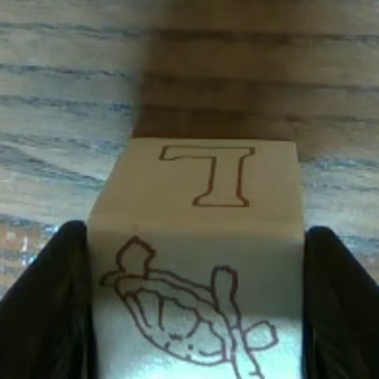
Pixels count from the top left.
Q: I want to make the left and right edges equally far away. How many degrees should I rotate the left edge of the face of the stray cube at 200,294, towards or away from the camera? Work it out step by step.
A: Normal (right, down, forward): (-0.10, 0.34, -0.94)
Result: turn it towards the camera by 5°
